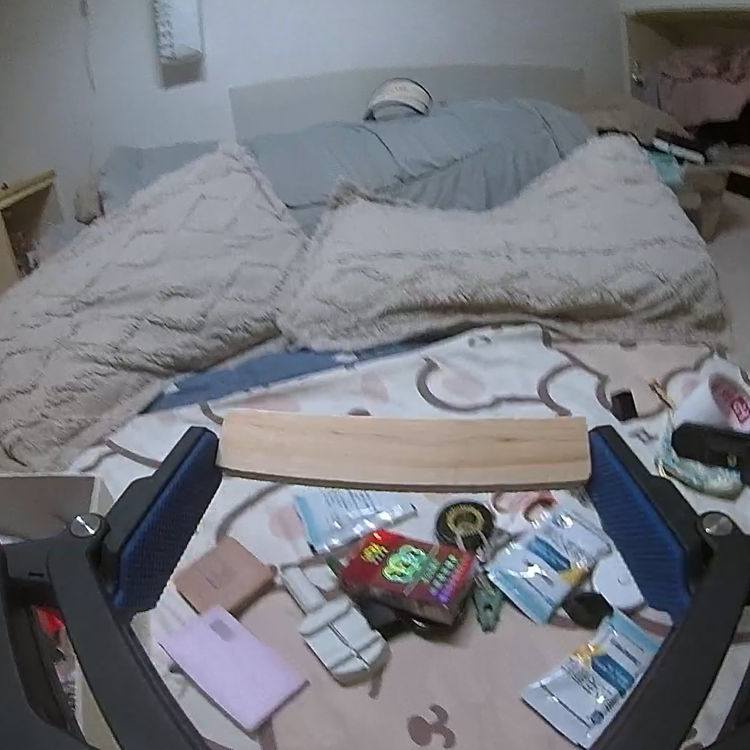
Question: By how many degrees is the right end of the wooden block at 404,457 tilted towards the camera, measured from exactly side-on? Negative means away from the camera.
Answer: 3

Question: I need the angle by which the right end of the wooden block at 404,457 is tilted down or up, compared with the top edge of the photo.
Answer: 1° down

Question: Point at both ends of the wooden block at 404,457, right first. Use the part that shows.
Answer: 590,453 and 219,443

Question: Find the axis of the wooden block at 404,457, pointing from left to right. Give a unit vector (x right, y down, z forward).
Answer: [0.99, 0.02, -0.11]

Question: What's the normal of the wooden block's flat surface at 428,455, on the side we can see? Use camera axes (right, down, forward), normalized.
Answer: [-0.10, -0.36, -0.93]

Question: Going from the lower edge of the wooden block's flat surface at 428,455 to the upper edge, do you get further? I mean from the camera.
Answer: Yes

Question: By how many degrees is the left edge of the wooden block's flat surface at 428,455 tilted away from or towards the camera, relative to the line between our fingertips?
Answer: 4° away

